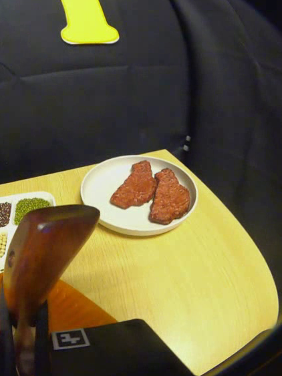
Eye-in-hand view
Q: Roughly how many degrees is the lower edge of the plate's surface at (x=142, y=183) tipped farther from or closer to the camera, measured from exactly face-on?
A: 48° closer.
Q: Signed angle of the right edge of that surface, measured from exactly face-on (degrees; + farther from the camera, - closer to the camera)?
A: -1
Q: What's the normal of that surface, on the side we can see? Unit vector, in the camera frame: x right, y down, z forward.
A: x=-0.01, y=-0.73, z=-0.69
